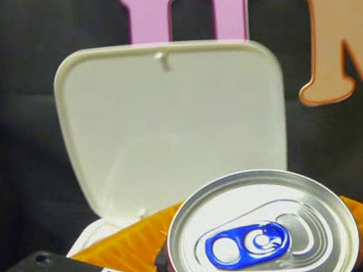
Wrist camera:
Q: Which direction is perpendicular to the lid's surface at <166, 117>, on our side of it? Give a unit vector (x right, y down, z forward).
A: x=-0.14, y=0.39, z=-0.91
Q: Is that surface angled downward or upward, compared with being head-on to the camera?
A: down
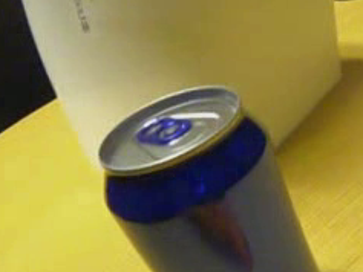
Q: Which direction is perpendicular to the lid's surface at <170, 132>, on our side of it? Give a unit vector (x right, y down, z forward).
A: x=-0.36, y=-0.82, z=-0.45
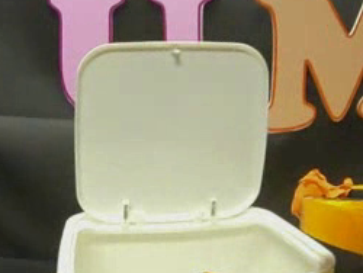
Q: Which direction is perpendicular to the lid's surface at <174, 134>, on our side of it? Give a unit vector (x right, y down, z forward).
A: x=0.22, y=0.26, z=-0.94
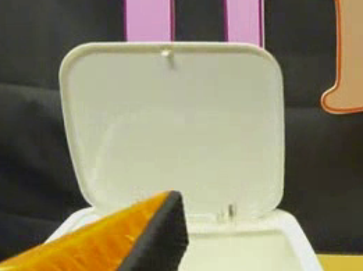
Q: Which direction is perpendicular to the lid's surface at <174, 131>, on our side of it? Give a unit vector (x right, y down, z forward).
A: x=-0.06, y=0.38, z=-0.92
